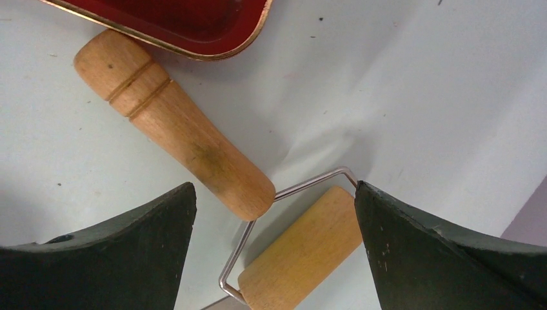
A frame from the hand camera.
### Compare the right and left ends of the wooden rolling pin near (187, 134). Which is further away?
Right.

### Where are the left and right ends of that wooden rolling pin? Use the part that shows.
(88, 42) and (267, 209)

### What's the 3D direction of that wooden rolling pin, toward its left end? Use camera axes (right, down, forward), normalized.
(-0.61, -0.66, -0.44)

